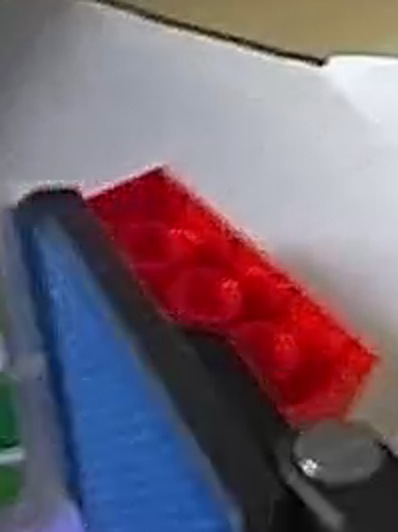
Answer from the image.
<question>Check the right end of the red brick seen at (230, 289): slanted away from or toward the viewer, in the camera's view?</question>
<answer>Toward.</answer>
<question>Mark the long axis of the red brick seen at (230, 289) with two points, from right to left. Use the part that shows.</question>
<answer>(357, 403) and (101, 175)</answer>
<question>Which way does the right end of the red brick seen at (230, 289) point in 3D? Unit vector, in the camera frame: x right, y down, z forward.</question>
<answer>x=0.69, y=0.60, z=-0.42</answer>
